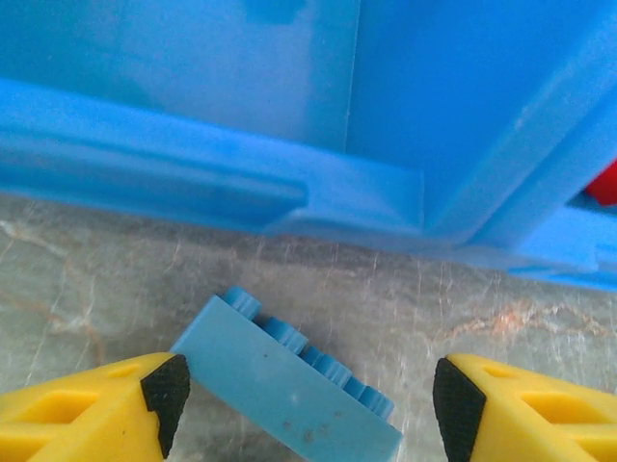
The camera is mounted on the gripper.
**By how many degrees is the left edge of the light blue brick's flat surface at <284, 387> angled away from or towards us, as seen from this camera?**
3 degrees towards

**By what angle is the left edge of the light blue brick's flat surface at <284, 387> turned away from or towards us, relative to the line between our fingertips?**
7 degrees towards

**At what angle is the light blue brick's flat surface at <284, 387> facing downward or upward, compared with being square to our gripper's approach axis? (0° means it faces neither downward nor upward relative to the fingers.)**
28 degrees up

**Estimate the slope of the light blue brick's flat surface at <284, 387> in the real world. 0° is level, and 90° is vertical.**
10 degrees

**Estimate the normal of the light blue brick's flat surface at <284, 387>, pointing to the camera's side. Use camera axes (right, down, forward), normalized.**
(0.12, -0.05, -0.99)

